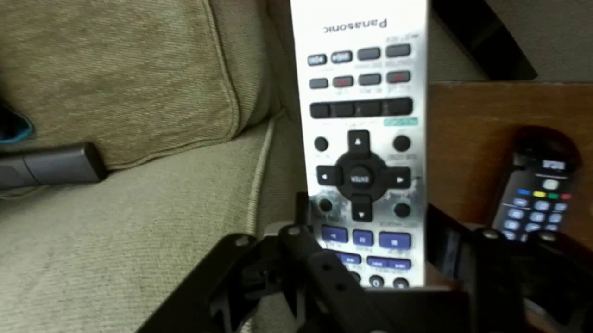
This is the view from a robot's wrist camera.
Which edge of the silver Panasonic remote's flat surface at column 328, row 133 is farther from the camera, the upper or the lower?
lower
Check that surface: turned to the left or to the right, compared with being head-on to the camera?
left
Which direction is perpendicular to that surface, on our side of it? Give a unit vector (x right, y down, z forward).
(-0.35, 0.27, -0.90)
